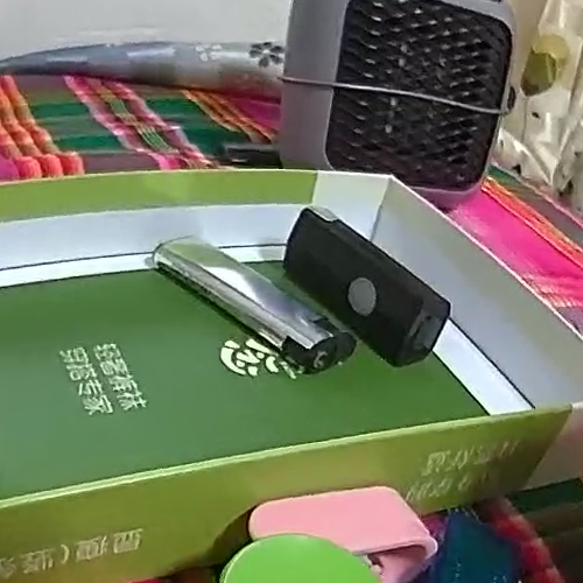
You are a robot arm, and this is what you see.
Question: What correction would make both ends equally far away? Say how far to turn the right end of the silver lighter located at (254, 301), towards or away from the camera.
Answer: Turn it 33° away from the camera

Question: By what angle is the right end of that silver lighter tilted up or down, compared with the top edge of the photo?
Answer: 34° down

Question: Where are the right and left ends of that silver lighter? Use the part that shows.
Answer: (343, 365) and (161, 241)

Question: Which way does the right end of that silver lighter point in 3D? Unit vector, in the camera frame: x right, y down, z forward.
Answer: [0.72, 0.48, -0.51]

